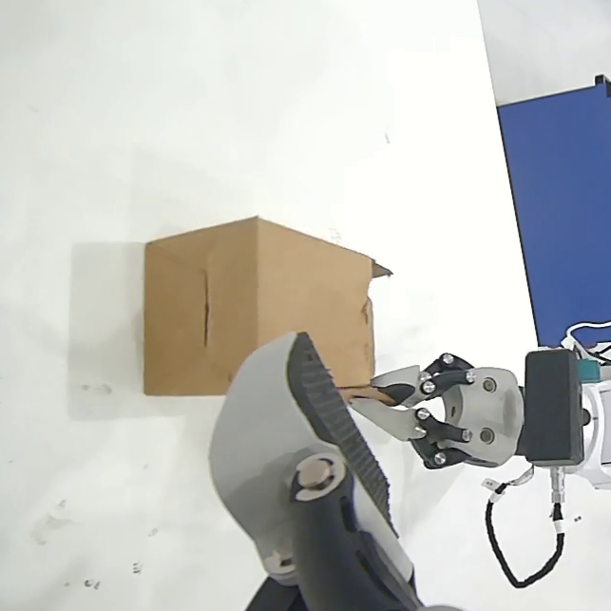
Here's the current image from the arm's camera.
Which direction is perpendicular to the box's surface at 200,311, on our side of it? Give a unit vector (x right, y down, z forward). [-0.65, -0.08, -0.75]
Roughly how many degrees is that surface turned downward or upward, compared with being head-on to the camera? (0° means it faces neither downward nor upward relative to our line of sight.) 6° up
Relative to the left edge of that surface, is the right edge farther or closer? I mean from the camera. closer
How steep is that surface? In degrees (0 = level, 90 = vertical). 84°
